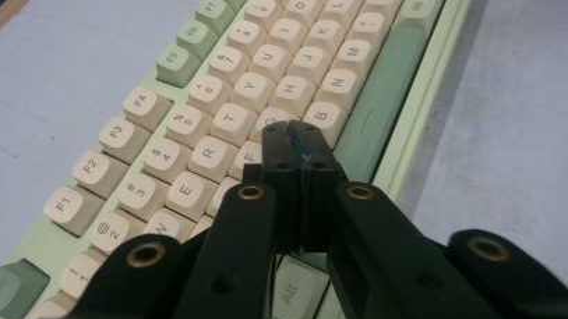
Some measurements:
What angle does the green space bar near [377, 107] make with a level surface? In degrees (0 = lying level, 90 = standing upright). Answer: 1 degree
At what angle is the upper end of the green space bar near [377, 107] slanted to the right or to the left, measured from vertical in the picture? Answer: 23 degrees right
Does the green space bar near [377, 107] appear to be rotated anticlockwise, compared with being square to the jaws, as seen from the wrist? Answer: no
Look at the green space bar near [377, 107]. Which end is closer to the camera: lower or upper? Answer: lower
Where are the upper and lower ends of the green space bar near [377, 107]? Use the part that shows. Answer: [412, 26] and [347, 178]
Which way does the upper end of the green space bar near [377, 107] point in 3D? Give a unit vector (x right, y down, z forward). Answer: [0.43, -0.83, 0.35]
